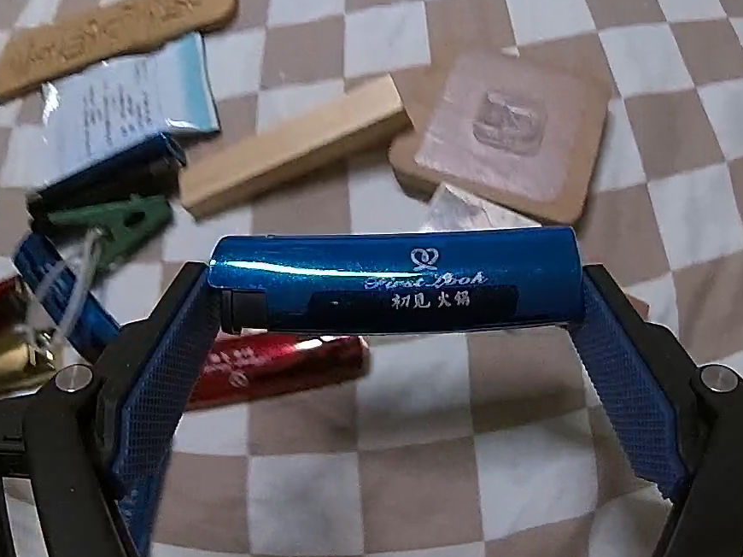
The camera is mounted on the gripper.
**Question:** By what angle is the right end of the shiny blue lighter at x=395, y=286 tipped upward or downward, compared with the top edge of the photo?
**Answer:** 1 degree upward

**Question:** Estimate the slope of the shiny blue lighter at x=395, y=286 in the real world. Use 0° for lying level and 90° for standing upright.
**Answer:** 4 degrees

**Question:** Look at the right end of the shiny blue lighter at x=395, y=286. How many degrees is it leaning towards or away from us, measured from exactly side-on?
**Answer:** 2 degrees towards us

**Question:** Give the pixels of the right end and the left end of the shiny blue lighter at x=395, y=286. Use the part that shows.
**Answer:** x=582, y=274 and x=207, y=284

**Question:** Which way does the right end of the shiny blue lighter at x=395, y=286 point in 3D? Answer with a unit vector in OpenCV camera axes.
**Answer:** (1.00, -0.02, -0.07)

